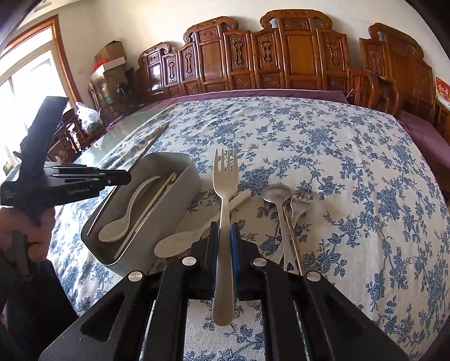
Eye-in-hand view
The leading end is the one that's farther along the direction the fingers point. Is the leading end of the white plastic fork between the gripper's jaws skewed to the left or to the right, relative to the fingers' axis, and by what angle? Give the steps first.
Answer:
Ends: upper (x=227, y=148); lower (x=222, y=326)
Axis, lower to upper (right, down, forward): x=0.02, y=-0.60, z=0.80
Fingers: x=-0.01, y=-0.23, z=0.97
Result: to the right by 2 degrees
